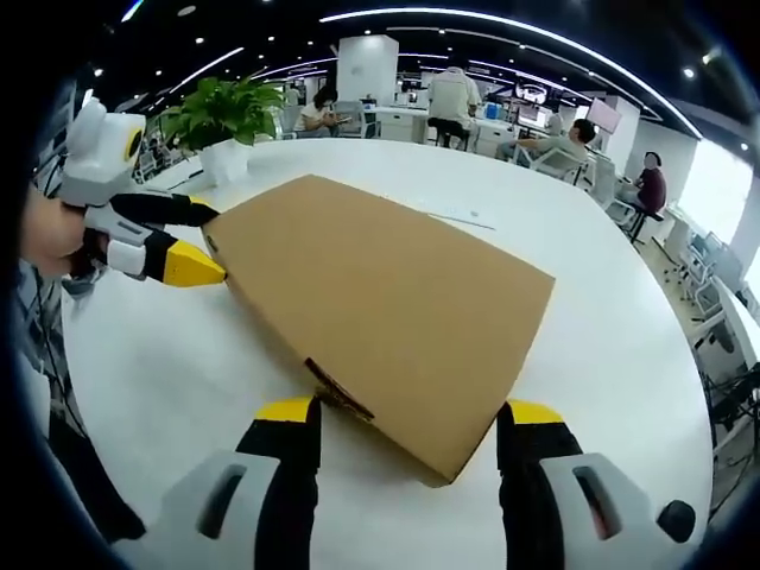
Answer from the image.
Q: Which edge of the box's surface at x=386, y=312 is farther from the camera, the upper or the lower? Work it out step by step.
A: Normal (right, down, forward): (0.02, -0.70, -0.72)
Result: upper
